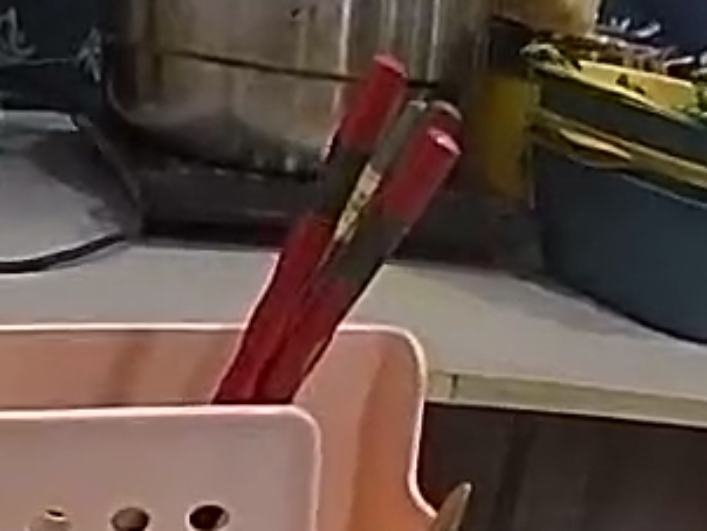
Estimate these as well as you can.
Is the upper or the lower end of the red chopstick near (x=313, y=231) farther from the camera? lower
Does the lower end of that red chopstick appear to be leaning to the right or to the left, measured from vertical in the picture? left
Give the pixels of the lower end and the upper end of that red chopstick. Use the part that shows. (x=225, y=403) and (x=396, y=59)
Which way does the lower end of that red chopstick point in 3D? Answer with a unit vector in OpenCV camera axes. (-0.47, 0.87, 0.16)
